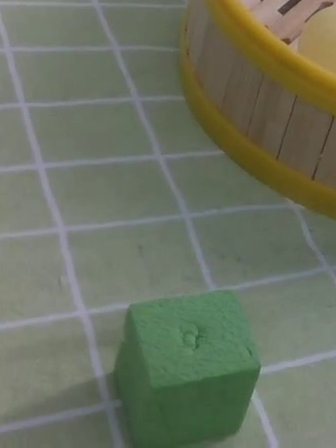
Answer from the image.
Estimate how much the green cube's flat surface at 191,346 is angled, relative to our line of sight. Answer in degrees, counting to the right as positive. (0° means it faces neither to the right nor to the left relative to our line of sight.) 11
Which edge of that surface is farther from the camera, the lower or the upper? Upper
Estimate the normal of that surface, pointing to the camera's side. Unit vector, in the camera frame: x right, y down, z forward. (0.15, -0.68, -0.71)
